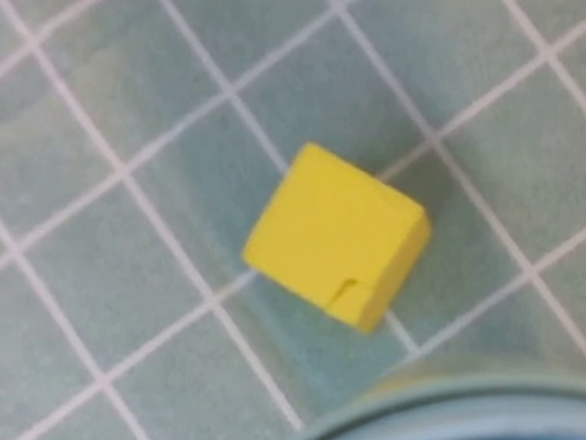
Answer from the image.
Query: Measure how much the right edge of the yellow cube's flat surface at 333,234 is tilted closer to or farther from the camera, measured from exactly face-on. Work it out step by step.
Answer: Normal (right, down, forward): [-0.21, -0.18, -0.96]
Result: Closer by 10°.
